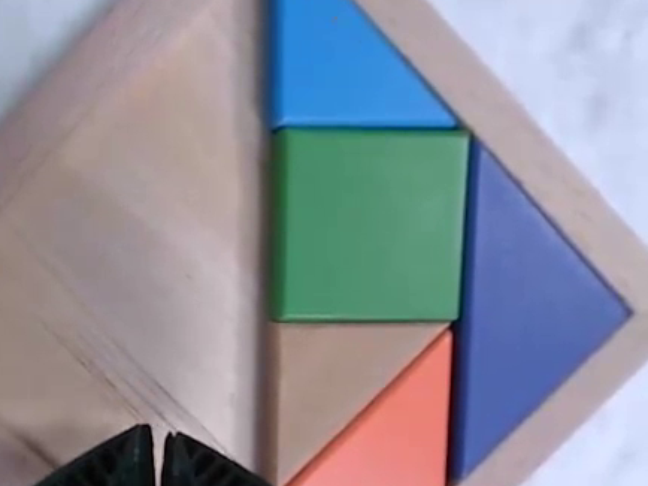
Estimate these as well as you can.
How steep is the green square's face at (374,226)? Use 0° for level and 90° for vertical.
1 degree
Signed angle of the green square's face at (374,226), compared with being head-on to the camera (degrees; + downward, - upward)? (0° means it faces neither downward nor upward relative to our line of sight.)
-4
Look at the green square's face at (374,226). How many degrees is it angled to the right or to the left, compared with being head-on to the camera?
19 degrees to the right
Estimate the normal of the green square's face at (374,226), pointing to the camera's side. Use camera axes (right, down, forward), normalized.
x=0.26, y=-0.05, z=-0.96
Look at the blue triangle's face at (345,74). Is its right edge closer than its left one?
no
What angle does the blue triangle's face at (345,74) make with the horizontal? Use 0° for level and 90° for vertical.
3 degrees
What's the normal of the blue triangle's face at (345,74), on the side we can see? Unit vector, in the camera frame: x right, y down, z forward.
x=0.27, y=-0.07, z=-0.96
